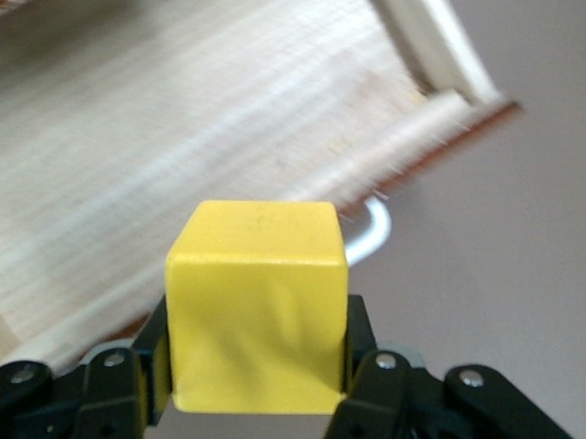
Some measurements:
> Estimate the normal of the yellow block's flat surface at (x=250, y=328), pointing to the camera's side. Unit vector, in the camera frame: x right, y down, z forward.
(-0.01, 0.36, -0.93)
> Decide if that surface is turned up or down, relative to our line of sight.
Down.
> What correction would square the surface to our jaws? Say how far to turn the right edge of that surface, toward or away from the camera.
Turn it away from the camera by 1 degree.
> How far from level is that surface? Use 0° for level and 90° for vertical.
9 degrees.
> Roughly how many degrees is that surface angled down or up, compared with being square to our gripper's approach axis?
Down by 6 degrees.
